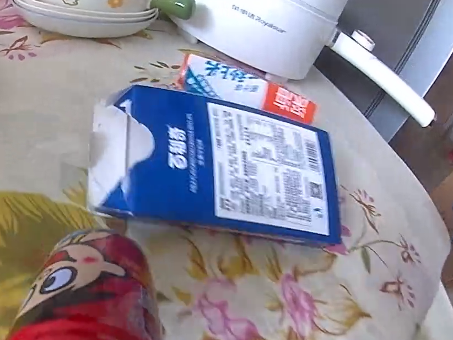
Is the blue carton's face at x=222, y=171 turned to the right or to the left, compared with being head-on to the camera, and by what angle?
27 degrees right.

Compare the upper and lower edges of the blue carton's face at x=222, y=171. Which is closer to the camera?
Lower.

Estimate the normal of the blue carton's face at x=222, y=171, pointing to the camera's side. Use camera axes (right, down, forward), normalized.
(0.43, -0.36, -0.83)

